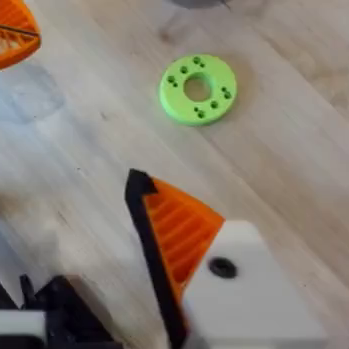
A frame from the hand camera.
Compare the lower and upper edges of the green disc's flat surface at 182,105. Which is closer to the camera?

The lower edge.

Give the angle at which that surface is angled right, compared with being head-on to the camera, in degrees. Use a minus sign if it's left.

13

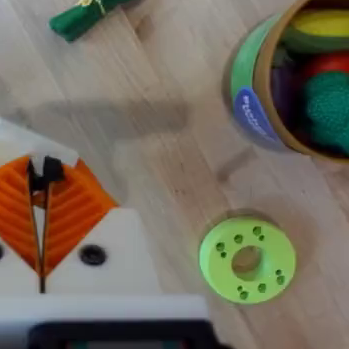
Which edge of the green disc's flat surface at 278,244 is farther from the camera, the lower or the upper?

The lower edge.

